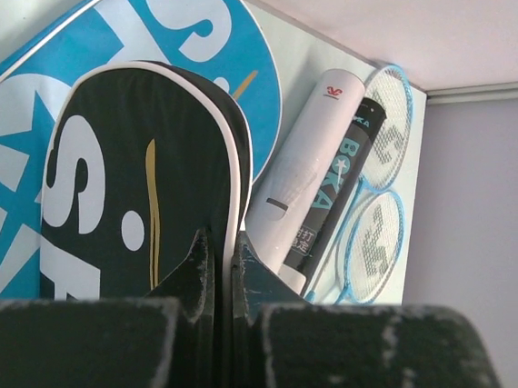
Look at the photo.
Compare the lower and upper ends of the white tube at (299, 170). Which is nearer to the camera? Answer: The lower end
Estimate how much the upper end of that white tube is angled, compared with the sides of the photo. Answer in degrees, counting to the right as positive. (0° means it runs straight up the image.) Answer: 26
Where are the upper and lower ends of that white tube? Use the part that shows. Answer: (348, 71) and (253, 262)
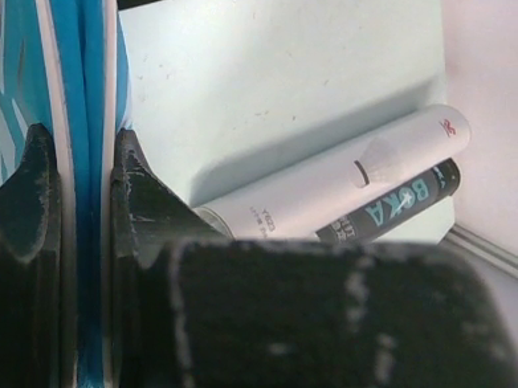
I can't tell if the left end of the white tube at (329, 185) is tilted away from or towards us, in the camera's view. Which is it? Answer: Towards us
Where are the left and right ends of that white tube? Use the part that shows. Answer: (208, 237) and (469, 124)
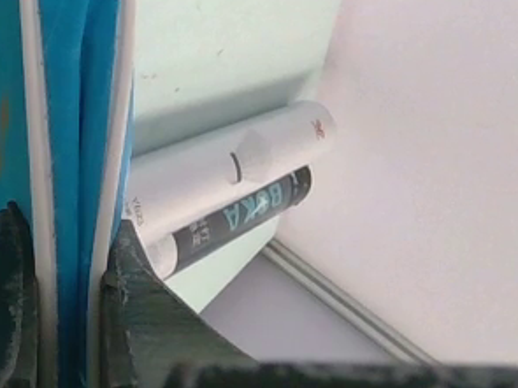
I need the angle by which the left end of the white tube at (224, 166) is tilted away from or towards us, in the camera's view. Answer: Towards us by 59 degrees
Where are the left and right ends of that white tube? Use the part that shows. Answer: (121, 209) and (333, 120)
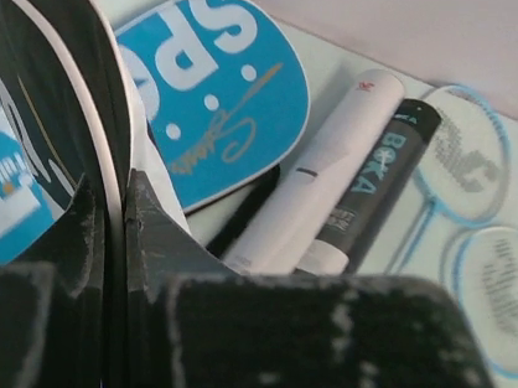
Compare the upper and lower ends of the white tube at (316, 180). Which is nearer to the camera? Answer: The lower end
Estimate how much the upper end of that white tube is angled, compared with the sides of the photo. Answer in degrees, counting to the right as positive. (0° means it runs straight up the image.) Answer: 35
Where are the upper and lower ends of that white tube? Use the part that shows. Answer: (389, 74) and (246, 280)
